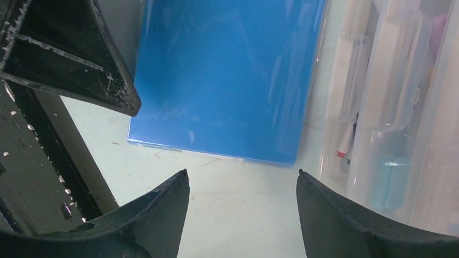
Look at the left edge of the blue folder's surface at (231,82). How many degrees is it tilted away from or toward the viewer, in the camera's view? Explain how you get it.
Normal (right, down, forward): [0.10, 0.08, -0.99]
Result: toward the viewer by 7°
